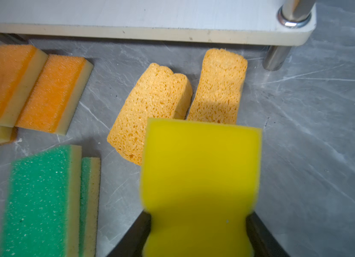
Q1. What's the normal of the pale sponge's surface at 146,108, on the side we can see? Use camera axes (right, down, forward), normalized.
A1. x=-0.31, y=-0.27, z=-0.91

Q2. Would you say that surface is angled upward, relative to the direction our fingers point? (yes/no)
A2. yes

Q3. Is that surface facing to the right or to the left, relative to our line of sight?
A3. left

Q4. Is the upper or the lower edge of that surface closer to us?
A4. lower

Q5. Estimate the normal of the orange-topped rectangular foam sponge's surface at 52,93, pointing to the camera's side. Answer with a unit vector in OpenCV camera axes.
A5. x=-0.26, y=-0.26, z=-0.93

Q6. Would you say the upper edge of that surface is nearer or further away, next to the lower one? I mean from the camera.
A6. further away

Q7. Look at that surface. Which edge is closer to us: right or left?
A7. right

